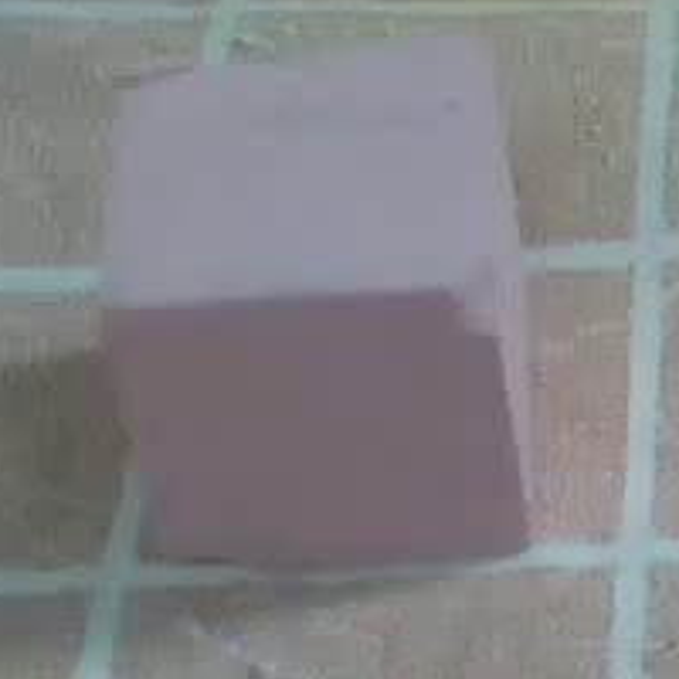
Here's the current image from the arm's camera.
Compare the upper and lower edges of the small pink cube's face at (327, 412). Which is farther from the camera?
Lower
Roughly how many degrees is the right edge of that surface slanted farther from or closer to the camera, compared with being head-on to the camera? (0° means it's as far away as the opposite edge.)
Closer by 6 degrees
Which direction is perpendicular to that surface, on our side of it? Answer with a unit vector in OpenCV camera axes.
(-0.08, 0.69, -0.72)
